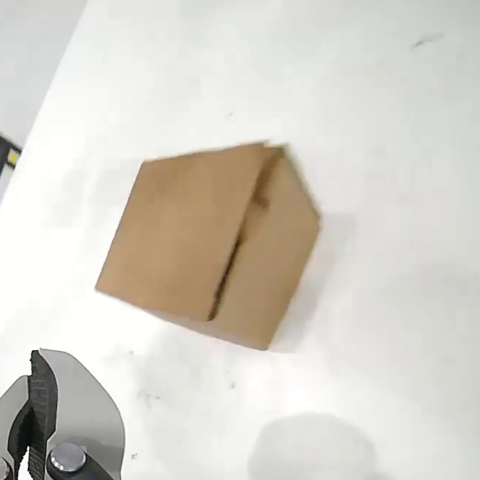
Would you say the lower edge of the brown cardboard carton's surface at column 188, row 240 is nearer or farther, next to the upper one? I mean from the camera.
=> Nearer
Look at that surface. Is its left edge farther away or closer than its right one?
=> Farther away
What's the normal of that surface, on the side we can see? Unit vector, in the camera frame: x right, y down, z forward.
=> x=-0.39, y=-0.37, z=-0.85
